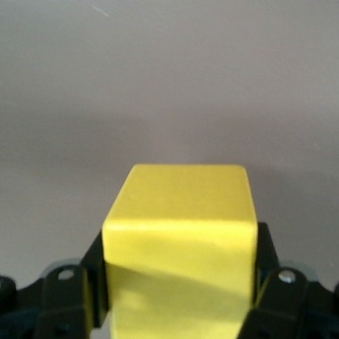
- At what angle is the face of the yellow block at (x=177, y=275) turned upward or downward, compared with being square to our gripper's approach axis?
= 4° downward.
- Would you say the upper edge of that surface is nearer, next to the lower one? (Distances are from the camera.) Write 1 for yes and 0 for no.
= 1
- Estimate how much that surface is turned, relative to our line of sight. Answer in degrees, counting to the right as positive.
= -4
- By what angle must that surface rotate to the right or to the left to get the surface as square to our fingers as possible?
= Turn it 1° to the left.
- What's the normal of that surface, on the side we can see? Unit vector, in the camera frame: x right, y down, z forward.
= [-0.09, 0.35, -0.93]
